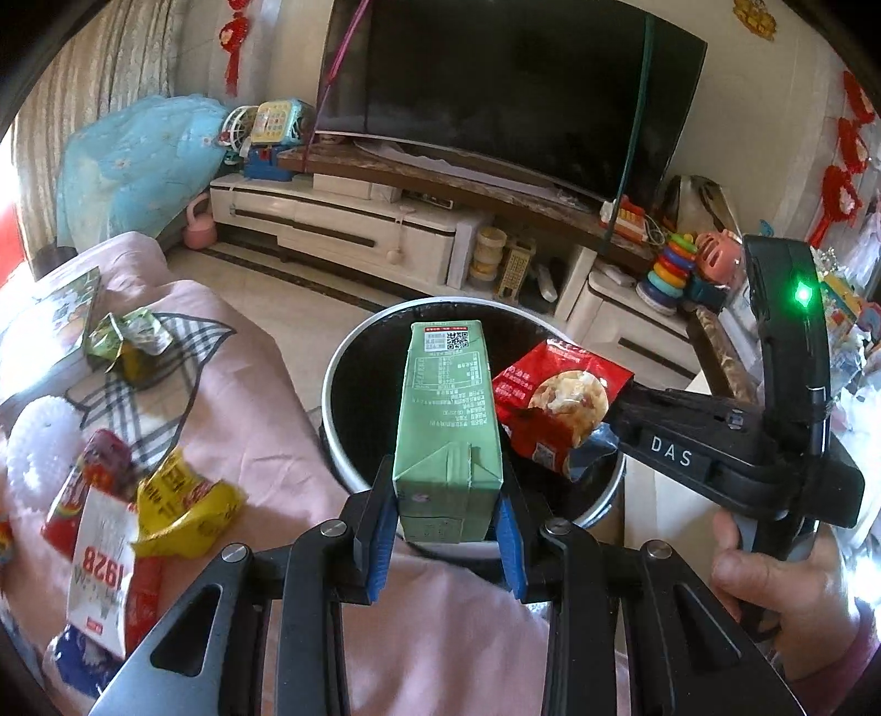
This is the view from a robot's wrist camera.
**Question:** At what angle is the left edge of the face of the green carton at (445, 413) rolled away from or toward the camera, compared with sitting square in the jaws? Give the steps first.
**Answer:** Normal (right, down, forward): [-0.04, -0.78, -0.63]
Line between the fingertips: [1.00, 0.01, 0.00]
Result: away from the camera by 2°

